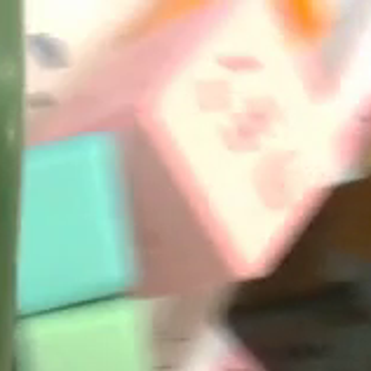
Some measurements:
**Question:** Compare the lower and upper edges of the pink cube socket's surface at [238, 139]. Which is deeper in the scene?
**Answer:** upper

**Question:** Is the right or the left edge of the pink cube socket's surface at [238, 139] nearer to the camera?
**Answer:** left

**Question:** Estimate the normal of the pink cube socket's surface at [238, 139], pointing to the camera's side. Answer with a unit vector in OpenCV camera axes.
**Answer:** (0.69, -0.21, -0.69)

